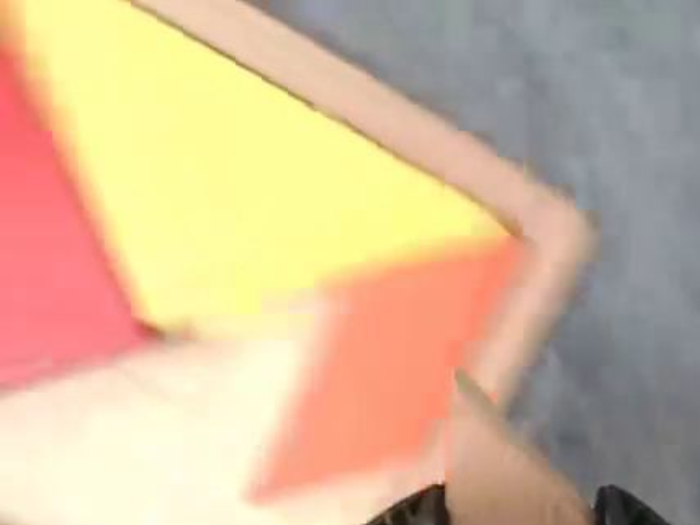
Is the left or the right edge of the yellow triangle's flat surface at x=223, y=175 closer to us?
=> right
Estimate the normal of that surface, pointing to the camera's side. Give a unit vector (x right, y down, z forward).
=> (-0.12, 0.01, -0.99)
